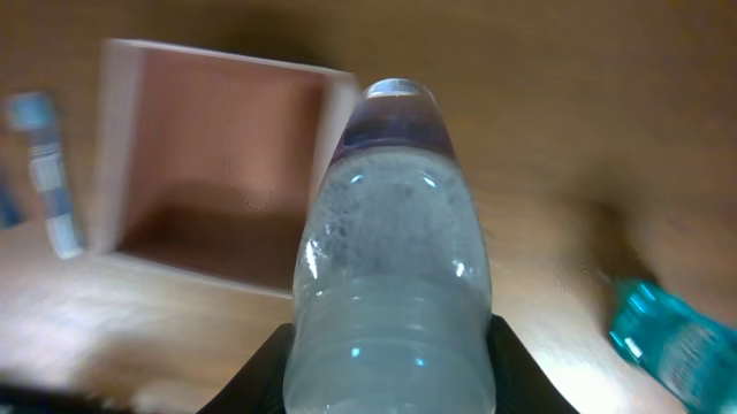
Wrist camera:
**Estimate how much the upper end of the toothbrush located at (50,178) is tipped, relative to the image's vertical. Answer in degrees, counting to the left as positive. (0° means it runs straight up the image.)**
13

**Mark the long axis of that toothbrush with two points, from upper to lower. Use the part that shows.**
(30,92) and (68,257)

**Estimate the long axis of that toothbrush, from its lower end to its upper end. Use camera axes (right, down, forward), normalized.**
x=-0.18, y=-0.98, z=-0.06

